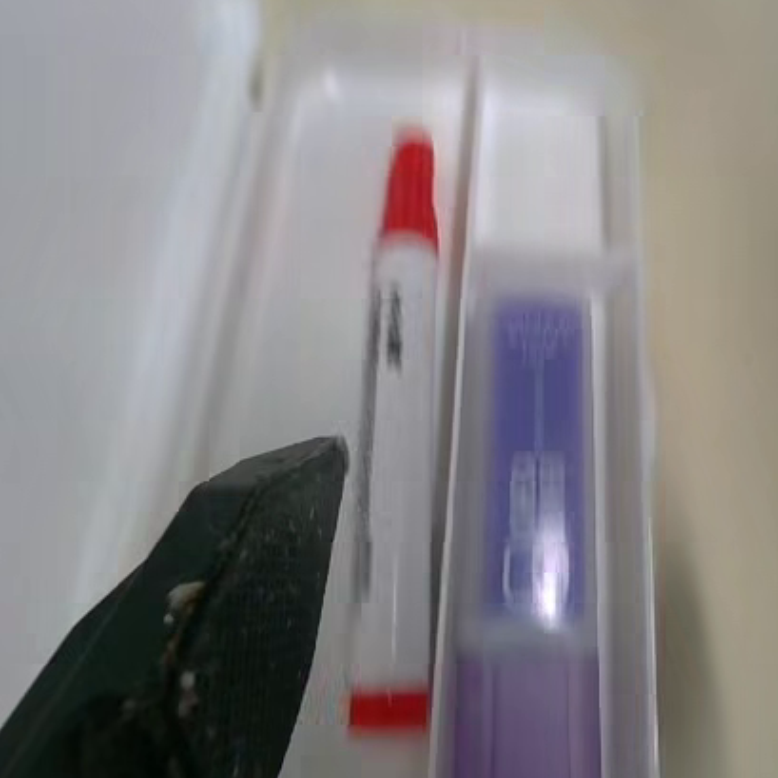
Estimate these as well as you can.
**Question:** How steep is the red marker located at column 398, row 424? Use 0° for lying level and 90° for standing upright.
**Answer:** 3°

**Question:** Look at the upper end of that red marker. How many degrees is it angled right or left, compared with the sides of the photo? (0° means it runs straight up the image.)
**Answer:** 3° right

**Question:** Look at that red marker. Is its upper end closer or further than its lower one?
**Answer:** further

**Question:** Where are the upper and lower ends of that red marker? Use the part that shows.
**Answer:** column 414, row 125 and column 384, row 734

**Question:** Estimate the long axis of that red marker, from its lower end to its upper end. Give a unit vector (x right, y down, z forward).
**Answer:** [0.05, -0.95, 0.32]

